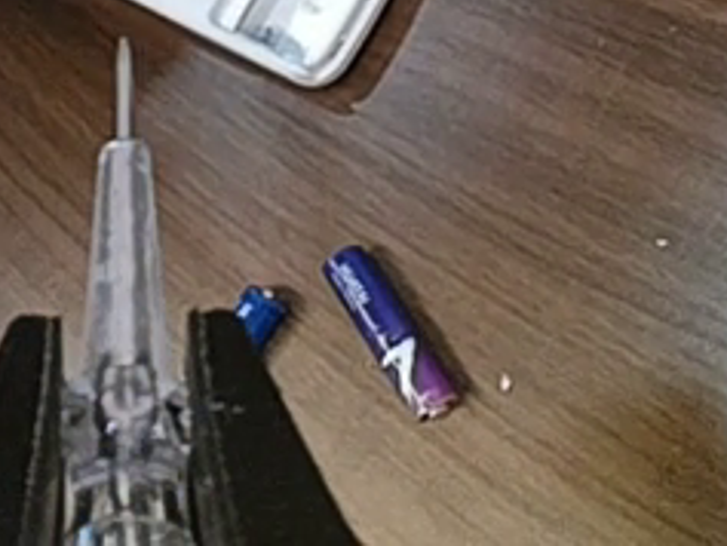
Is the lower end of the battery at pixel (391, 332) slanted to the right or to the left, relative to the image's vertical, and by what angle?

Right by 33°.

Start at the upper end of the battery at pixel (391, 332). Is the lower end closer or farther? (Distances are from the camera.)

Closer.

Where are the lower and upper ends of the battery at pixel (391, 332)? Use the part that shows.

(444, 413) and (338, 251)

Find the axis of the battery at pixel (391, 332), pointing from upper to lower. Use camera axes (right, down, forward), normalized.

x=0.51, y=0.79, z=-0.34

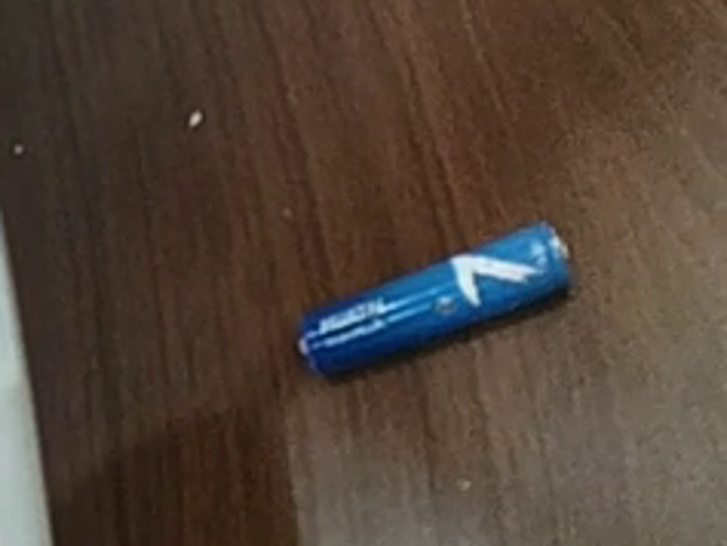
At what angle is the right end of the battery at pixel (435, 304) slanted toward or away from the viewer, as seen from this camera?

Toward by 6°.

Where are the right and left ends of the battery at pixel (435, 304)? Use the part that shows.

(567, 252) and (302, 351)

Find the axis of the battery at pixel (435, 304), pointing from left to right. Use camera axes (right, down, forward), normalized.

x=0.93, y=-0.33, z=-0.16

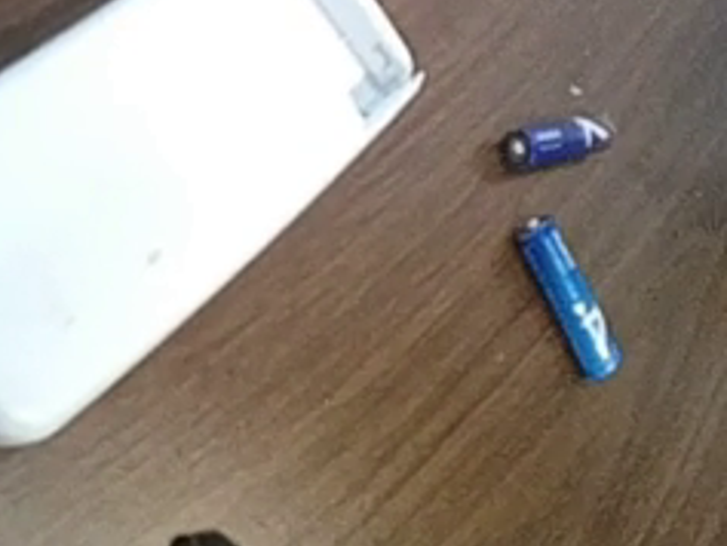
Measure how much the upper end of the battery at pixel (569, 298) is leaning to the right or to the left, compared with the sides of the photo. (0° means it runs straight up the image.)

Left by 27°.

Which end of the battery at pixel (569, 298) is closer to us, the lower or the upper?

Upper.

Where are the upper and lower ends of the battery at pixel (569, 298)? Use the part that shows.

(528, 221) and (608, 376)

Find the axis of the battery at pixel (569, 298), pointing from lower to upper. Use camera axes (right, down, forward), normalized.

x=-0.51, y=-0.84, z=-0.15

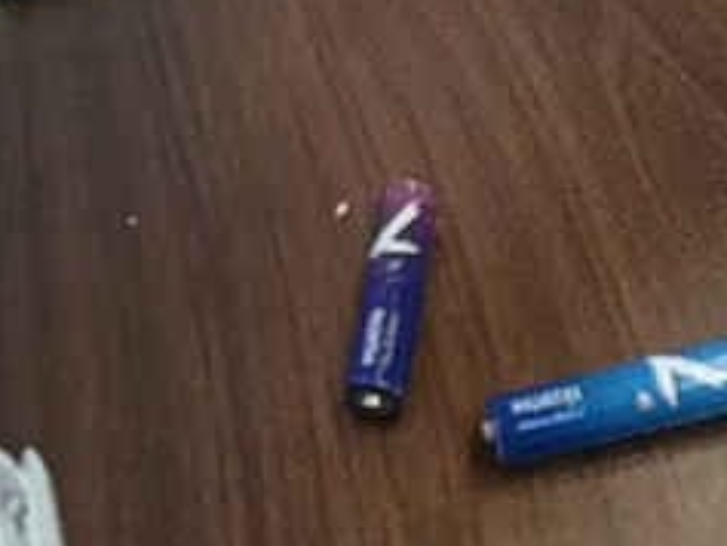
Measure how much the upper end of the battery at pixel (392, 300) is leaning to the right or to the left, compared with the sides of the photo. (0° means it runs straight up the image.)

Right by 11°.

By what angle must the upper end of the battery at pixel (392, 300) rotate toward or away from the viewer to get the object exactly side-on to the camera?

Turn it toward the viewer by 38°.

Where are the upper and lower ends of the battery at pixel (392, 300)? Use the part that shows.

(413, 181) and (367, 419)

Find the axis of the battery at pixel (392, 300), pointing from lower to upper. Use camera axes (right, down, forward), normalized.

x=0.17, y=-0.76, z=0.62

